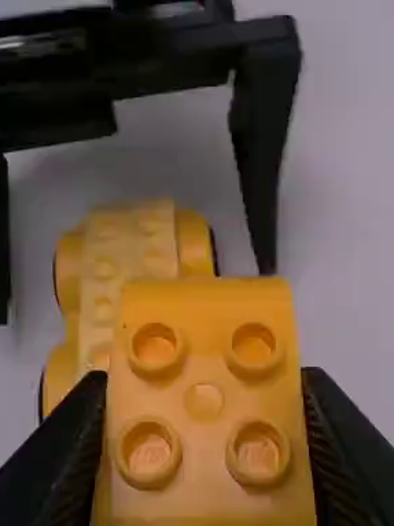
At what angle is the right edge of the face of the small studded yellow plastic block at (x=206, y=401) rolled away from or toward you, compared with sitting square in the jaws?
2 degrees toward
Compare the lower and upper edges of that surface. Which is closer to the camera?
Lower
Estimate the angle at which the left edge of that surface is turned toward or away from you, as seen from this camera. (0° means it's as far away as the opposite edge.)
3 degrees away
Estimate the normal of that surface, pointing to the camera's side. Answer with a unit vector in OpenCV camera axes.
x=-0.06, y=-0.53, z=-0.85
